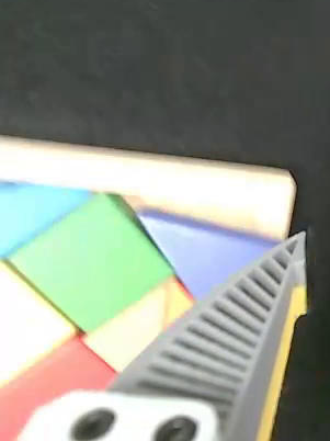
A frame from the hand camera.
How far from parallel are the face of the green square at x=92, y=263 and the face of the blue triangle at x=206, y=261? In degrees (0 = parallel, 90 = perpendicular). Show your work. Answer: Normal (right, down, forward): (-0.10, 0.33, -0.94)
Other normal: (-0.15, 0.26, -0.95)
Result: 5 degrees
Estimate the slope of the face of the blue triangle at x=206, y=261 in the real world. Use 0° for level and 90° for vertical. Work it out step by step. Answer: Normal (right, down, forward): (-0.15, 0.26, -0.95)
Up: (-0.15, 0.33, -0.93)
Result: 5 degrees
